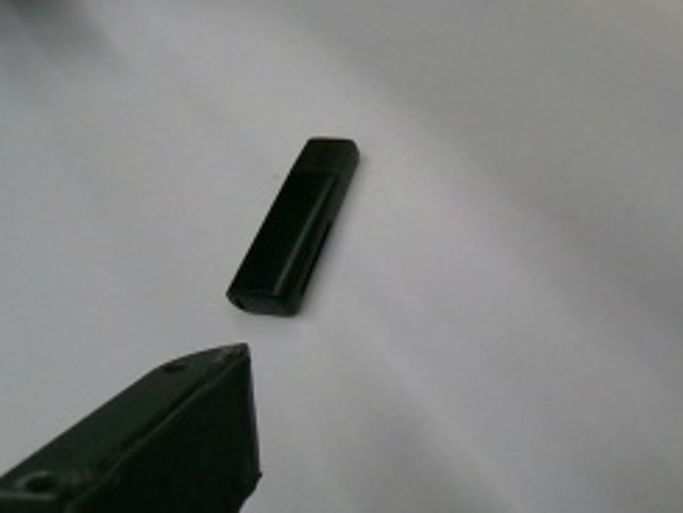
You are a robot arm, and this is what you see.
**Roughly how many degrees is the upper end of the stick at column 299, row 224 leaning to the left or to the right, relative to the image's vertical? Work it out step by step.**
Ends: upper column 341, row 134; lower column 258, row 315
Result: right by 25°

